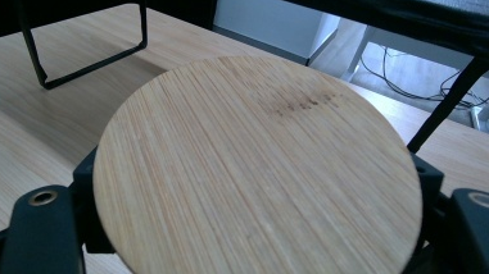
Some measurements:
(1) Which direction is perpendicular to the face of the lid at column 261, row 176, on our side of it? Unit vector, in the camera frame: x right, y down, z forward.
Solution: [0.07, -0.61, -0.79]
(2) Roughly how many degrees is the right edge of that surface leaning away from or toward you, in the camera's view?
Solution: 8° away
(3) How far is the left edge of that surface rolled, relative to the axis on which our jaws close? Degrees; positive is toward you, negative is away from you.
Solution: -1
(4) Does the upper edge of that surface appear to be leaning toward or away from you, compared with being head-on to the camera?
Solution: away
